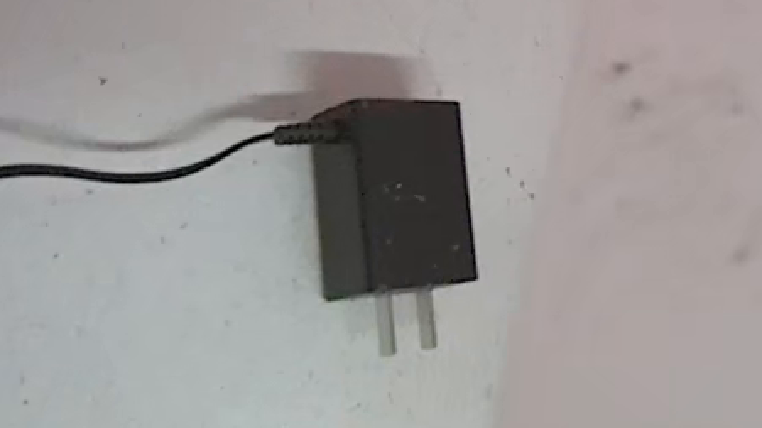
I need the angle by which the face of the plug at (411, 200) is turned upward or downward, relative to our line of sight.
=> 11 degrees up.
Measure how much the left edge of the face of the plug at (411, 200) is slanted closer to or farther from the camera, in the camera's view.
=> 32 degrees closer.
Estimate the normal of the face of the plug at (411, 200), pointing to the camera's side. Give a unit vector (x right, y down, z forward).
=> [0.50, -0.15, -0.86]
